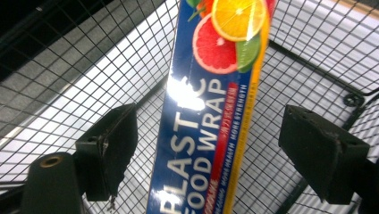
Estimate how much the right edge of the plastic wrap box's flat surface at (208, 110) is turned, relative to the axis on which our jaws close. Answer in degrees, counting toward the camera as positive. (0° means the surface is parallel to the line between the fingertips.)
6
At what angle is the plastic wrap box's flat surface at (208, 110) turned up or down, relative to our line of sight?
Down by 5°
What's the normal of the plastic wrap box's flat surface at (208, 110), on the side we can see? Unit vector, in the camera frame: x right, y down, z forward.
x=-0.11, y=0.07, z=-0.99
